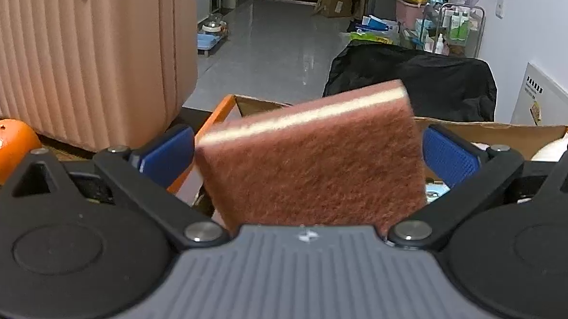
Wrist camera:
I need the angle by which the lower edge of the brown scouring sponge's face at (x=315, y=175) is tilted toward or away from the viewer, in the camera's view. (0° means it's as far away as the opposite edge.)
35 deg away

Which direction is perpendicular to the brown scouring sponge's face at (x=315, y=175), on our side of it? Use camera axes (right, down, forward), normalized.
(-0.14, 0.54, -0.83)

